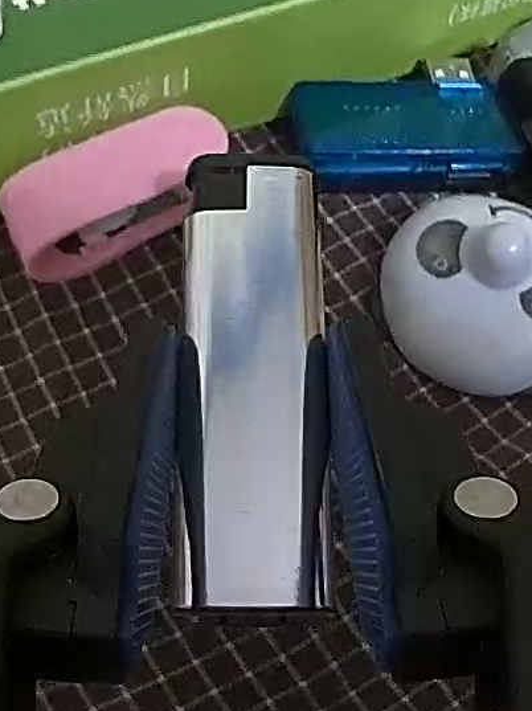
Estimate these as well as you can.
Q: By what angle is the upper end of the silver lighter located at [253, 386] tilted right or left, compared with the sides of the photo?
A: right by 1°
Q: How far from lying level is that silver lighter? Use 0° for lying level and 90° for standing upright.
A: 1°
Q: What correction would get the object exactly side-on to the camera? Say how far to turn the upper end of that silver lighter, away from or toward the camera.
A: turn it toward the camera by 24°
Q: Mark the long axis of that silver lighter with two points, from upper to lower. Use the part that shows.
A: [257, 155] and [249, 616]
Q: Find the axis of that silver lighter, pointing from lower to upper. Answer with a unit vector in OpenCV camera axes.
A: x=0.01, y=-0.91, z=0.42
